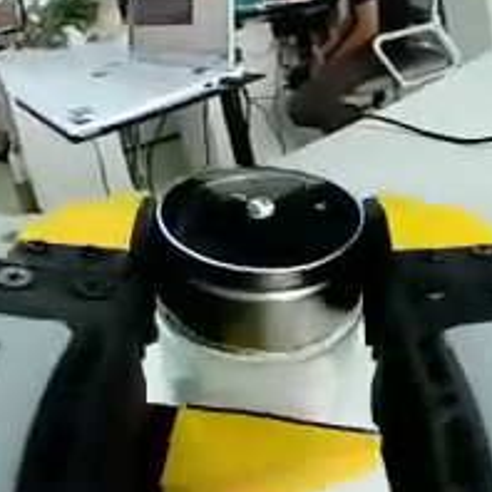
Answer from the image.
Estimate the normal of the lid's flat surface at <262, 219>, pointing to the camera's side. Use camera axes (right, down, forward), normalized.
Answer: [0.06, -0.73, -0.68]
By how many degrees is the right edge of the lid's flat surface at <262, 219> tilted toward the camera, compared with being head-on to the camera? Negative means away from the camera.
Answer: -6
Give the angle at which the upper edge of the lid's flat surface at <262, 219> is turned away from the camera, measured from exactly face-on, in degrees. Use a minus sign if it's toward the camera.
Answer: 50
